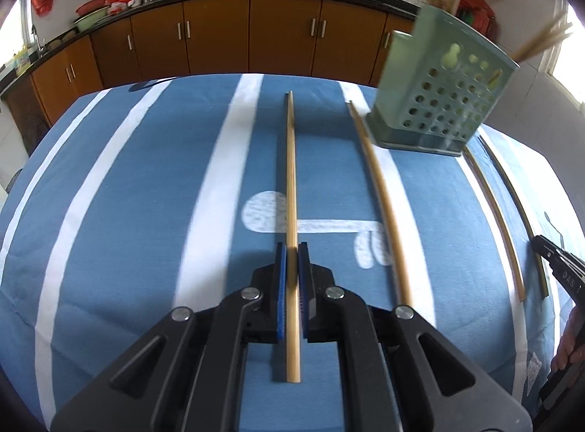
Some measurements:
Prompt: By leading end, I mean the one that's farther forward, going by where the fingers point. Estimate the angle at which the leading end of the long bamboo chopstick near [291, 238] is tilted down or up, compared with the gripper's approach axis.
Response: 37° up

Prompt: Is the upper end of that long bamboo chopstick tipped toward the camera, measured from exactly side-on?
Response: no

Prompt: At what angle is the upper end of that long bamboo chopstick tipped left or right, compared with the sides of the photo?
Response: 1° left

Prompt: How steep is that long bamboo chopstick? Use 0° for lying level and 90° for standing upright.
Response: 1°

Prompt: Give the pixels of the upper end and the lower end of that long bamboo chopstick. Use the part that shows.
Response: [290, 91] and [293, 382]

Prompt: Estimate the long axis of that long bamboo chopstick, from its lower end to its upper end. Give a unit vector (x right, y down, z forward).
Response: [-0.01, -0.85, 0.53]

